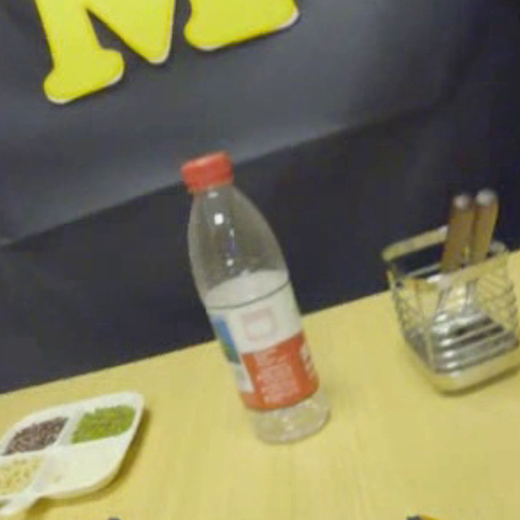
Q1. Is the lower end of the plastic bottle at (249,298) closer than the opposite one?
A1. No.

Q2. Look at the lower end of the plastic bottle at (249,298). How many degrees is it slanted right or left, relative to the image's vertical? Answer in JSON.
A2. {"direction": "right", "degrees": 18}

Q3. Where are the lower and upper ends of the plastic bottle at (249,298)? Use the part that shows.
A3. (295,439) and (204,155)

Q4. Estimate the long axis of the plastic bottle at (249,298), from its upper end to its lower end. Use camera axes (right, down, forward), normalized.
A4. (0.26, 0.96, 0.13)

